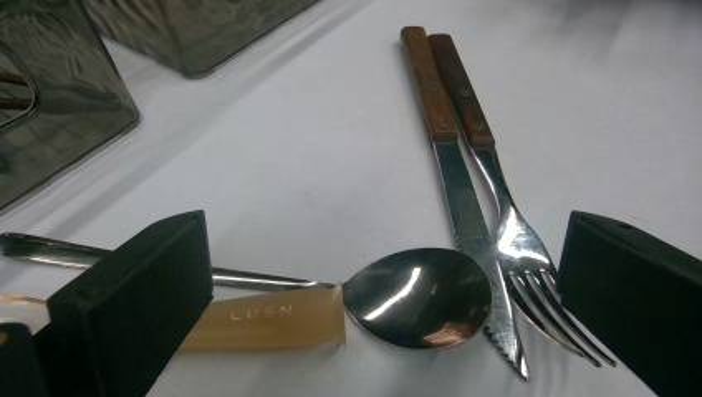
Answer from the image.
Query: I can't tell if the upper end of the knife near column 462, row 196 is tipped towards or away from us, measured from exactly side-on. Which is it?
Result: Away
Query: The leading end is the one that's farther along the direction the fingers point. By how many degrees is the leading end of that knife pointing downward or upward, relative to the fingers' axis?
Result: Up by 40 degrees
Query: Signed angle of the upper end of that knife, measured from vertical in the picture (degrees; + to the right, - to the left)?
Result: -18
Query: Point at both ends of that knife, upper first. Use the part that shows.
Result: column 407, row 26 and column 521, row 380
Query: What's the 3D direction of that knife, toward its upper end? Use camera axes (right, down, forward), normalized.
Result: (-0.10, -0.84, 0.54)
